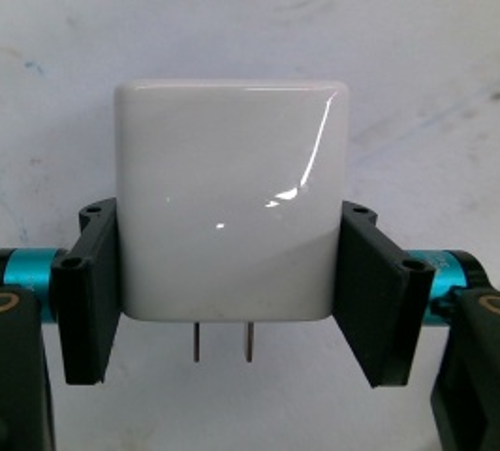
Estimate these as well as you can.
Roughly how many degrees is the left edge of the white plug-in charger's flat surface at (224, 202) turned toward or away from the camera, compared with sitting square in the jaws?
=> 0°
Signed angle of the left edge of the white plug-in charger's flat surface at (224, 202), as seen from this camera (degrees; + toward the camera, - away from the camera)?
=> 5
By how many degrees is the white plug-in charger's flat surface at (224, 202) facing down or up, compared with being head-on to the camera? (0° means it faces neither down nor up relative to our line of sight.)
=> 8° down
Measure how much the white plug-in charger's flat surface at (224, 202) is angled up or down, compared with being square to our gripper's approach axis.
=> 6° up
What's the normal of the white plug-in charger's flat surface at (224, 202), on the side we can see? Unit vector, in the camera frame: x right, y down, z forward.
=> (0.15, 0.19, -0.97)
